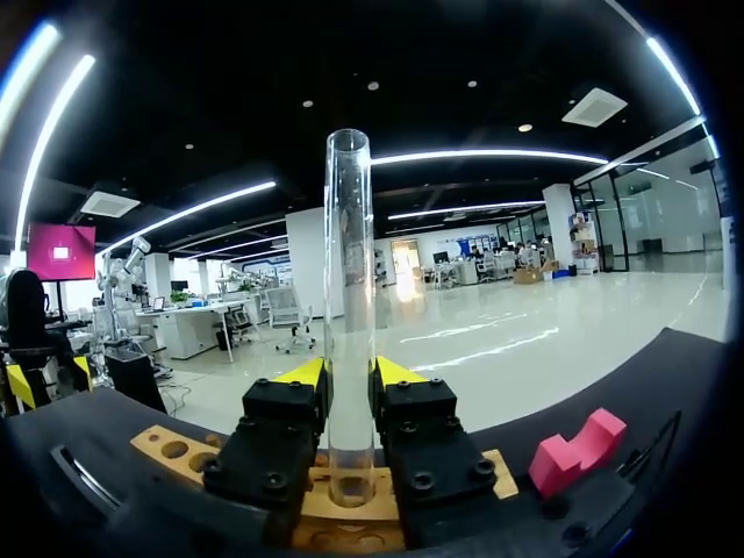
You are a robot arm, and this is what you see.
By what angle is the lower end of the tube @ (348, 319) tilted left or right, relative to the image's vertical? Right by 1°.
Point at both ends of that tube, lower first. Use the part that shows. (352, 506) and (349, 129)
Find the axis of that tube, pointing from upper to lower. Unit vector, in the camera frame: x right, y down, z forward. [0.02, 0.99, -0.14]
